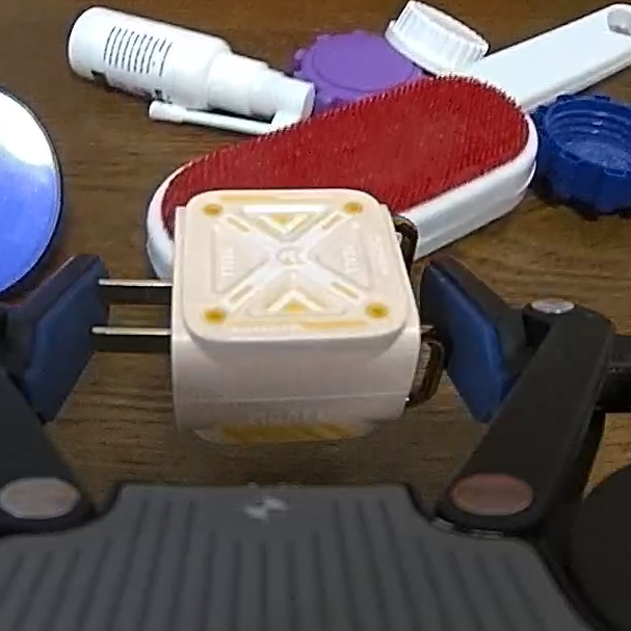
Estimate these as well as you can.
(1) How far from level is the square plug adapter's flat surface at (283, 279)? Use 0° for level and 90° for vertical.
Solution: 3 deg
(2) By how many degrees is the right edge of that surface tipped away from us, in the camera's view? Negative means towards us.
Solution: 2
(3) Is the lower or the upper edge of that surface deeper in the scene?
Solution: The upper edge
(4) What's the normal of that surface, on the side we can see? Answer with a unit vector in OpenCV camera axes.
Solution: (0.05, -0.65, -0.76)
